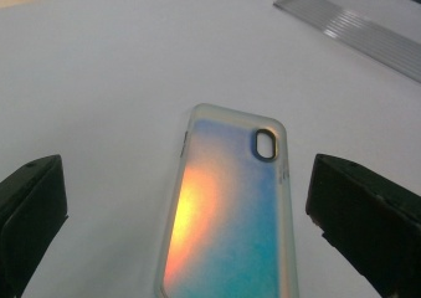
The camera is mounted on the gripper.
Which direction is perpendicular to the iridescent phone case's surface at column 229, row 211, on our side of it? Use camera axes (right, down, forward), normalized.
[0.26, -0.59, -0.76]
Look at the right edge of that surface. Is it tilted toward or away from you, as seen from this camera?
away
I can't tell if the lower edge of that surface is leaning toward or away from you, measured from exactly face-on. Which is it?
toward
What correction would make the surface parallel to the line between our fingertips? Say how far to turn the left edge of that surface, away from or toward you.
turn it 6 deg away from me
